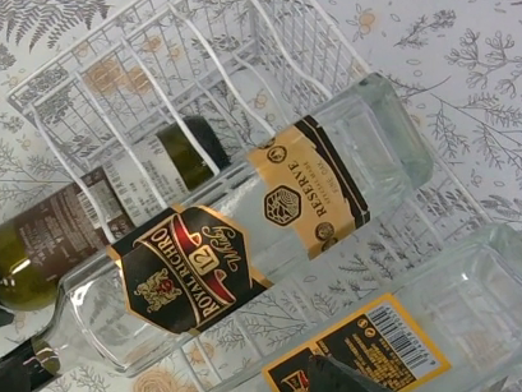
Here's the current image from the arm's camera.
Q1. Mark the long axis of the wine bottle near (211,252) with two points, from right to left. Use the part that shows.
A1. (413,120) and (29,371)

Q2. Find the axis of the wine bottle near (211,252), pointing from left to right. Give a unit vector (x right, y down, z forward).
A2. x=0.83, y=-0.54, z=0.12

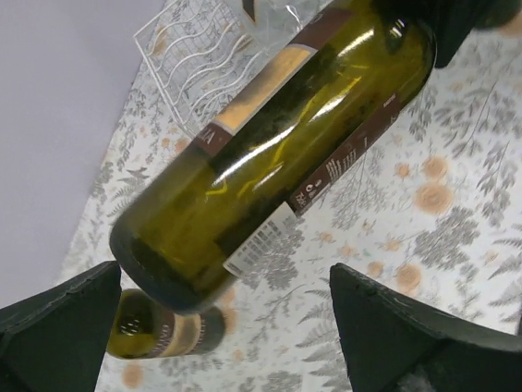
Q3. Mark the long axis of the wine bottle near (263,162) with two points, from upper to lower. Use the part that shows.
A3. (409,8) and (142,289)

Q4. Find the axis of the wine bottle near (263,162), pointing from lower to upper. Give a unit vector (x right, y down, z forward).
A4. x=0.69, y=-0.72, z=0.10

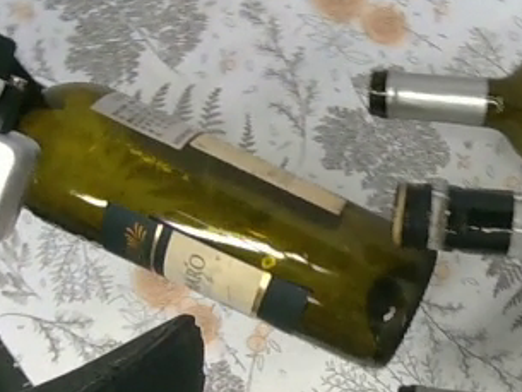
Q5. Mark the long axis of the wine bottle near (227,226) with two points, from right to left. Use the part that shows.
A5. (413,312) and (15,126)

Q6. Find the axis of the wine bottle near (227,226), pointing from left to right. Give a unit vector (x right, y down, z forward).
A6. x=0.88, y=0.41, z=-0.25

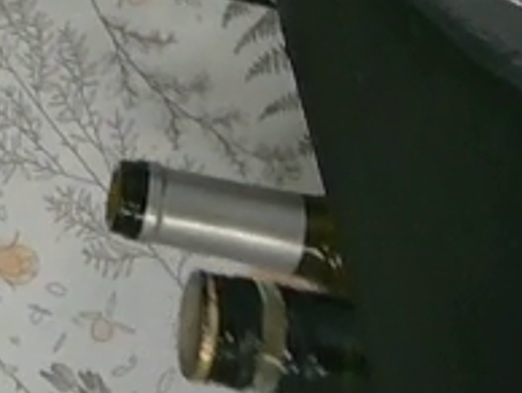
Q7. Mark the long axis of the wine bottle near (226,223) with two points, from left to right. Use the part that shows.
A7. (108,196) and (350,251)

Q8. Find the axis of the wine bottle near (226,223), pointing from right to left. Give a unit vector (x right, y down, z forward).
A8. x=-0.94, y=-0.17, z=-0.31

